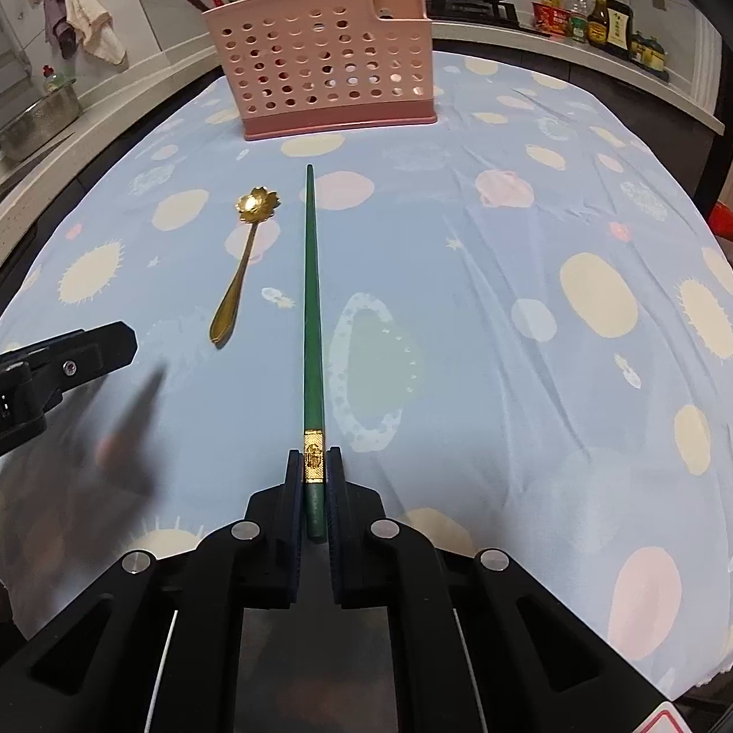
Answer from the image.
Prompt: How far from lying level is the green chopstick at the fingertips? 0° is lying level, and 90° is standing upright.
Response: 2 deg

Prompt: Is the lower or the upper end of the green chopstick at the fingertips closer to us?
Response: lower

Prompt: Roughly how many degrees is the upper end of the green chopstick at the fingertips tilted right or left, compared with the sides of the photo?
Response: left by 1 deg

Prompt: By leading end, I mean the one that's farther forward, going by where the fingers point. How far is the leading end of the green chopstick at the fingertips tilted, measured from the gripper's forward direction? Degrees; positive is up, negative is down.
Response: 45

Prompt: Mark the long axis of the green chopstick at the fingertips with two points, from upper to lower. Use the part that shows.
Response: (310, 164) and (316, 543)

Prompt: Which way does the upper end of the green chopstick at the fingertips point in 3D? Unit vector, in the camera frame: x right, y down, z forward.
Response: [-0.09, -0.85, 0.52]

